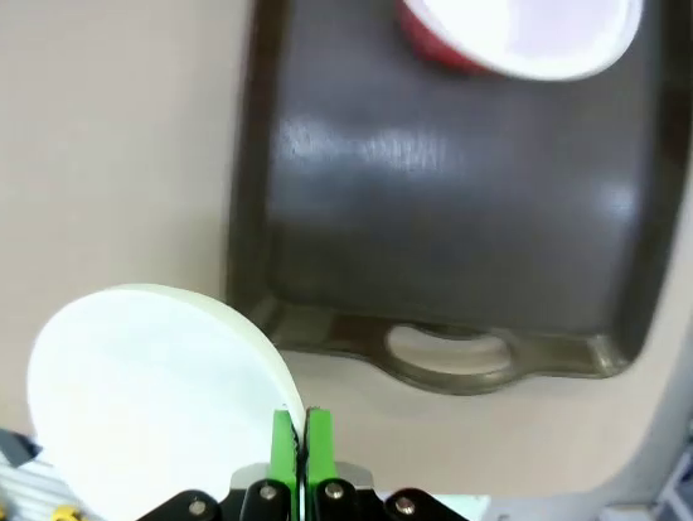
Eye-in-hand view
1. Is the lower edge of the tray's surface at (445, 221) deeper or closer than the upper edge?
Deeper.
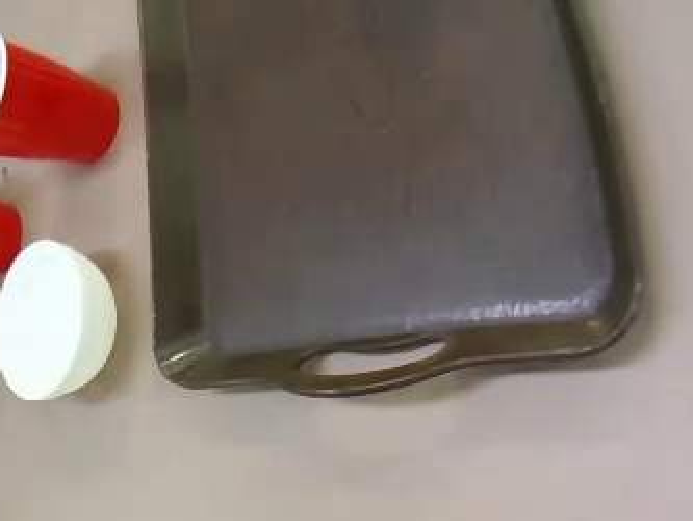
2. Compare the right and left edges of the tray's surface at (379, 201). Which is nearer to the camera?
Right.
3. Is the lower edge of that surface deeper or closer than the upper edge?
Closer.
